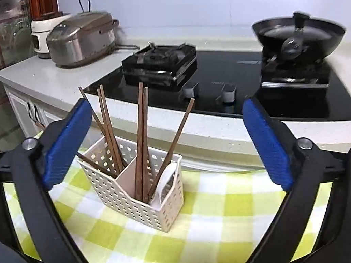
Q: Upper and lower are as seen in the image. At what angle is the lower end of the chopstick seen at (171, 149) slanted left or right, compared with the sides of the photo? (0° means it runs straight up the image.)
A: left by 24 degrees
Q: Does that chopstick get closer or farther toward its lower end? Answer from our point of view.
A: farther
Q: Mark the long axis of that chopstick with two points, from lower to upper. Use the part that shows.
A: (148, 198) and (193, 98)
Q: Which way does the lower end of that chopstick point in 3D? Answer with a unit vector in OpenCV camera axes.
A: [-0.35, 0.85, 0.39]
